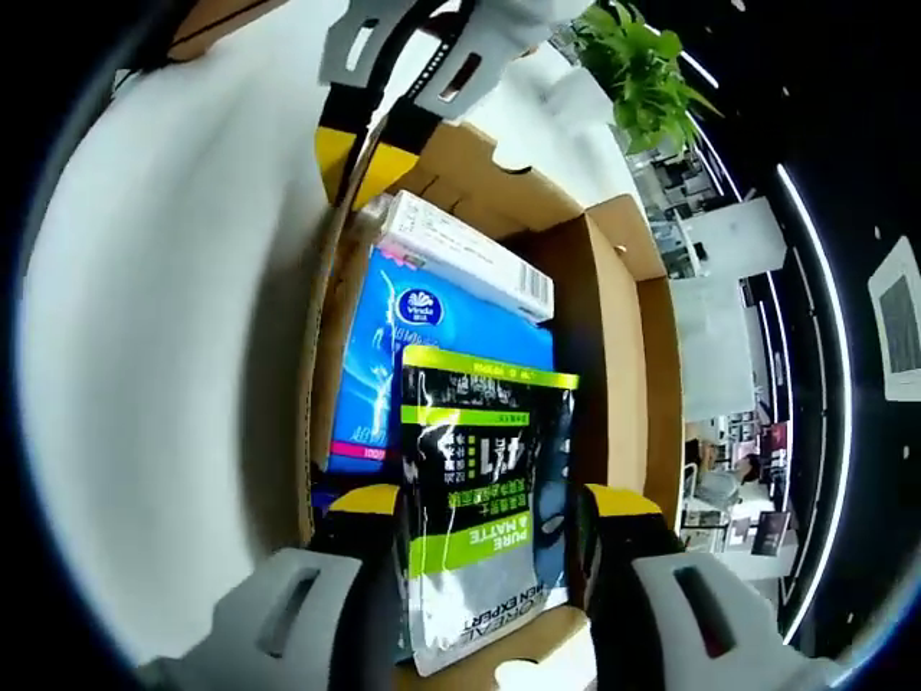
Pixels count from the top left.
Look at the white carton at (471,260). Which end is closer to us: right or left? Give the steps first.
Ends: right (556,309); left (383,216)
Axis, left to right (right, down, forward): (0.80, 0.27, 0.54)
Result: left
